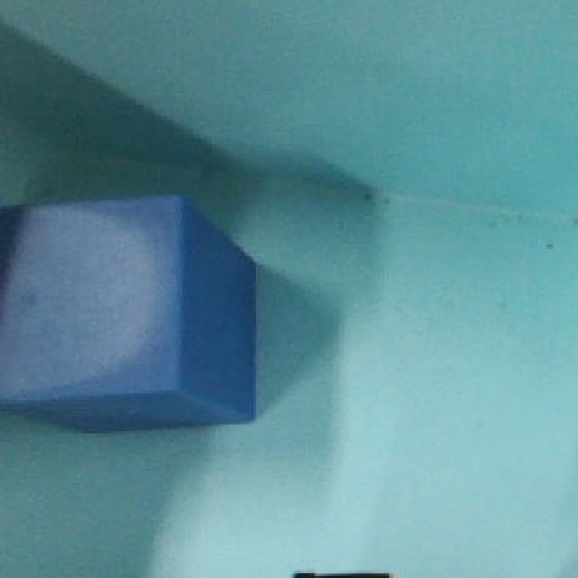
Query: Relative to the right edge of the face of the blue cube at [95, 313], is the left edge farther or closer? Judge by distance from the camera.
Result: farther
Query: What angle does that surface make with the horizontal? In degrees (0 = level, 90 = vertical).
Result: 3°
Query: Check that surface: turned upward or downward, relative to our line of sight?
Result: upward
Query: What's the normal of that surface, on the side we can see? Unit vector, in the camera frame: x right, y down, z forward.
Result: (-0.29, -0.33, -0.90)
